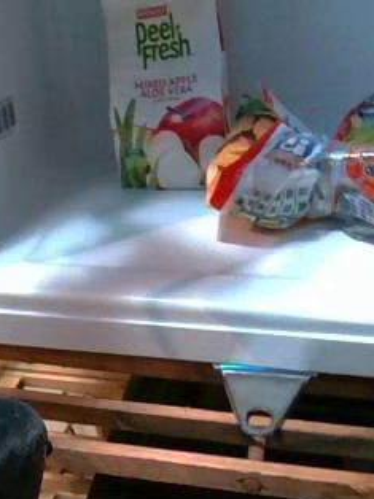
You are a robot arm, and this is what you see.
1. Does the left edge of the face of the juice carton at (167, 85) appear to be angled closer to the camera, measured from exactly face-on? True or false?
false
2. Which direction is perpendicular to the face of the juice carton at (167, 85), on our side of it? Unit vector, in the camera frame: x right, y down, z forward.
(-0.14, 0.04, -0.99)
